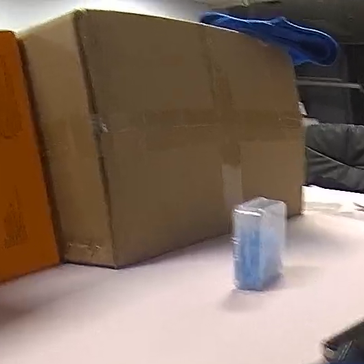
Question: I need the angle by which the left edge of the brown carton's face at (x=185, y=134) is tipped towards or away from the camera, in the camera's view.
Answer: 50° towards.

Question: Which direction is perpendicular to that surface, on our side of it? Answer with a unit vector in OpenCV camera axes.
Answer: [0.76, -0.01, -0.65]

